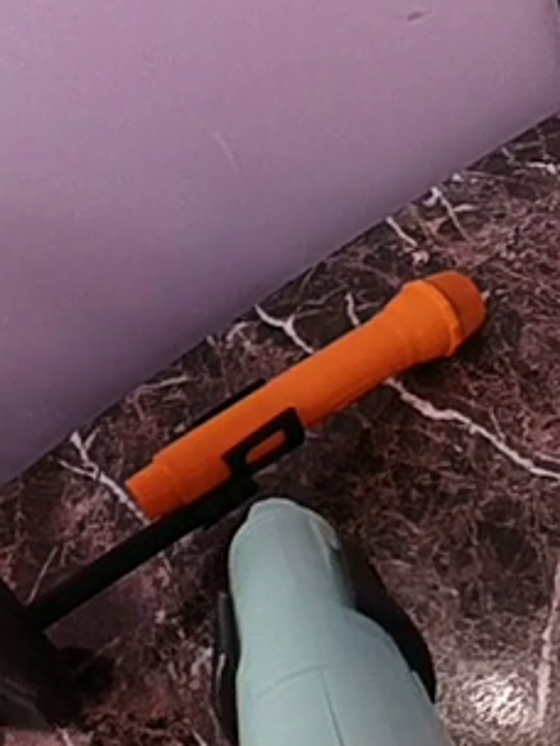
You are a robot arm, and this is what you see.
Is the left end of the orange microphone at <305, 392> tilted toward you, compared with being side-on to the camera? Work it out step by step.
Ends: left <133, 495>; right <479, 292>
Axis, right to left (right, down, forward): x=-0.83, y=0.47, z=-0.31
Result: yep

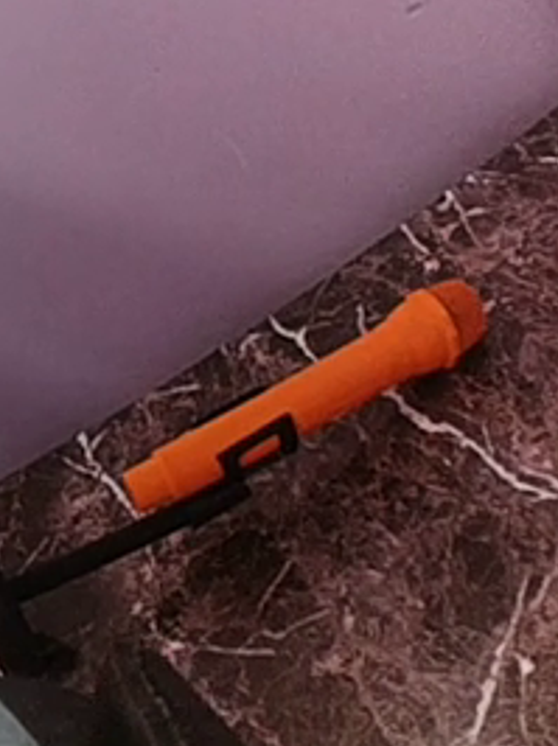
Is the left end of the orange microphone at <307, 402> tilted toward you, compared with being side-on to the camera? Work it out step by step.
Ends: left <130, 494>; right <479, 299>
Axis, right to left (right, down, forward): x=-0.85, y=0.44, z=-0.28
Result: yep

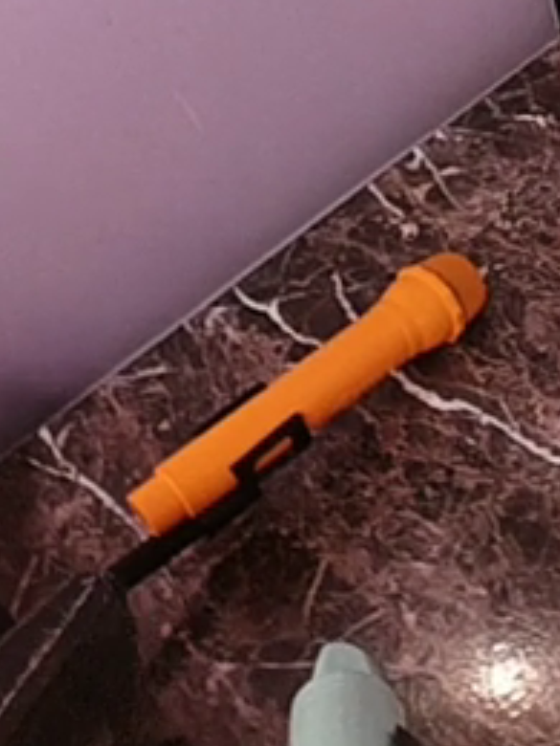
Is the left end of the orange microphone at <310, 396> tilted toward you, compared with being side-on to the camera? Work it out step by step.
Ends: left <141, 520>; right <476, 269>
Axis, right to left (right, down, forward): x=-0.76, y=0.56, z=-0.33
Result: yep

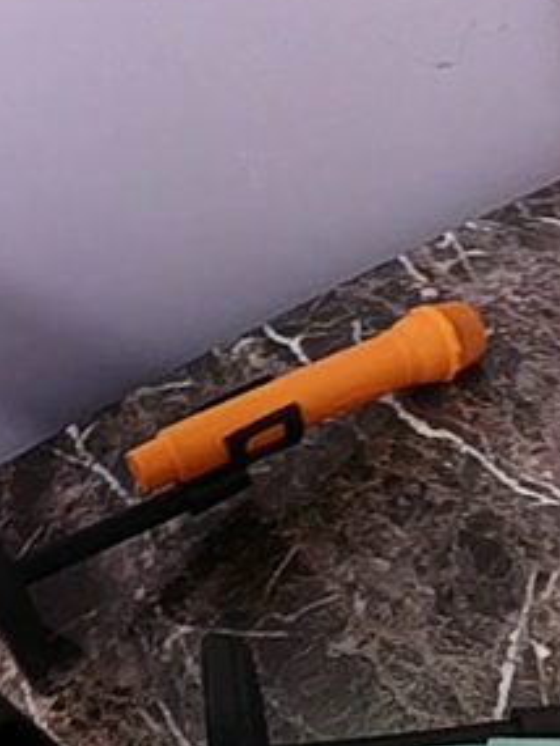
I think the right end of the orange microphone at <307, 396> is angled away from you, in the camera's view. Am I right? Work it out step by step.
Ends: right <484, 324>; left <130, 472>
Axis, left to right (right, down, forward): x=0.87, y=-0.35, z=0.36
Result: yep

